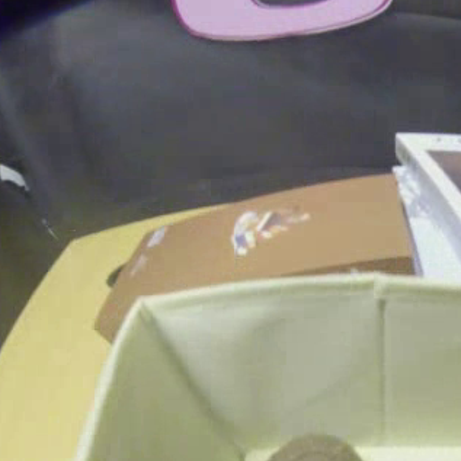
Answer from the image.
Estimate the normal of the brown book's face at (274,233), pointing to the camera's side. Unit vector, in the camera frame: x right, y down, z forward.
(-0.39, -0.81, -0.44)
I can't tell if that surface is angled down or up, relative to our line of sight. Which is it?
up
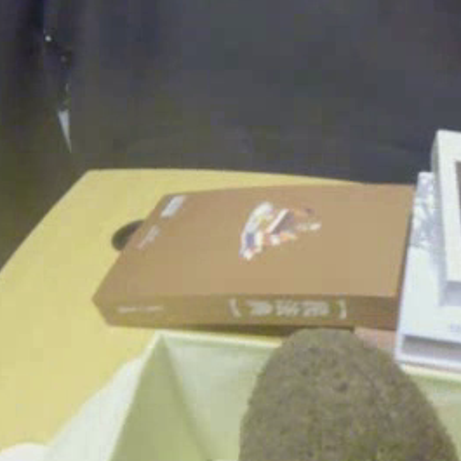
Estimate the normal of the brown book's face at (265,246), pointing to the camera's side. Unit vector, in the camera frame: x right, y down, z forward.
(-0.21, -0.80, -0.56)
